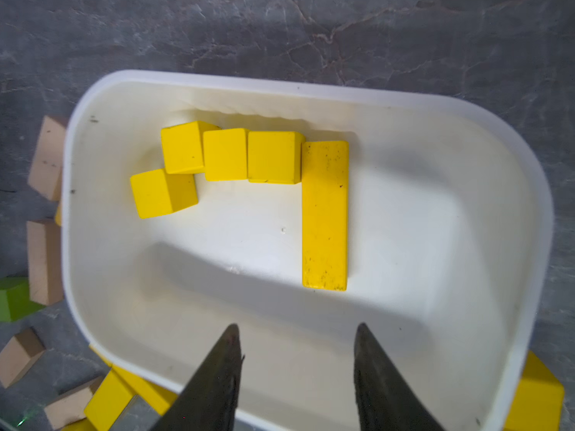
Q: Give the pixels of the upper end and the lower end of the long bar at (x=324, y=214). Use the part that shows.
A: (x=326, y=141) and (x=323, y=289)
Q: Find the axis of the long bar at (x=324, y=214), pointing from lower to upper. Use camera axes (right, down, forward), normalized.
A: x=0.01, y=-0.98, z=-0.18
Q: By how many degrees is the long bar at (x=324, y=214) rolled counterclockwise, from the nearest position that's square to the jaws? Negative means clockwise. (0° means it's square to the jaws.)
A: 0
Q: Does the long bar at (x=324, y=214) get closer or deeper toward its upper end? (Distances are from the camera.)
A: closer
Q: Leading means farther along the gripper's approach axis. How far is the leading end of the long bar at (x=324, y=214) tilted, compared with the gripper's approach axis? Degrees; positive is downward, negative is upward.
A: -70
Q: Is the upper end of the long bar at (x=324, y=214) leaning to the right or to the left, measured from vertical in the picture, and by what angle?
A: to the right by 1 degree
